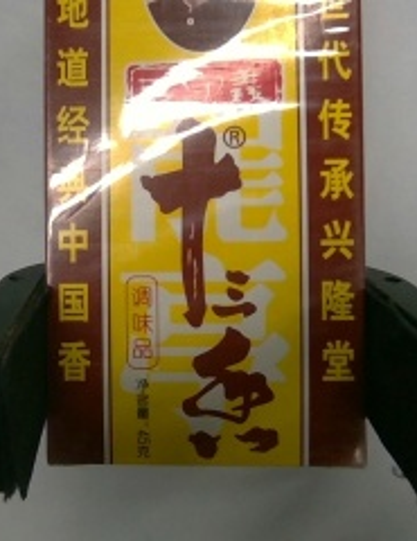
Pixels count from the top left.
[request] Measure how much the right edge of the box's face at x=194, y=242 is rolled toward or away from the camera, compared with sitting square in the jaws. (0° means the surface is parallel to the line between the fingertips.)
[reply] Toward the camera by 6 degrees.
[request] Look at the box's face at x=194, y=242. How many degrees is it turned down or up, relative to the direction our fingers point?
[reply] Up by 17 degrees.
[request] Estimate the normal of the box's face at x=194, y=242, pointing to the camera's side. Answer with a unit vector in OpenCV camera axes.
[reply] (0.02, 0.01, -1.00)
